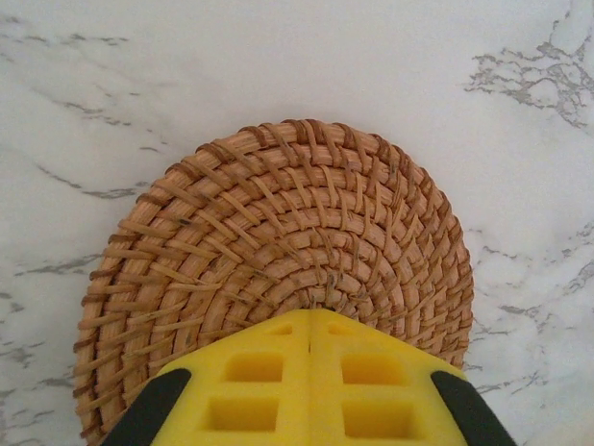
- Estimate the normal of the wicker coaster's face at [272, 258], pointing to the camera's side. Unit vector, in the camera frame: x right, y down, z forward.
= (0.36, 0.14, -0.92)
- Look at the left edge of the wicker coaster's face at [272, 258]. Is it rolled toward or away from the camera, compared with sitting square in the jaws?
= Toward the camera.
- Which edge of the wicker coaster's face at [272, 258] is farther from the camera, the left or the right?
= The right edge.
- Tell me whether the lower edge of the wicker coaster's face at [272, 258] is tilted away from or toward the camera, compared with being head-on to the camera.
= Away from the camera.
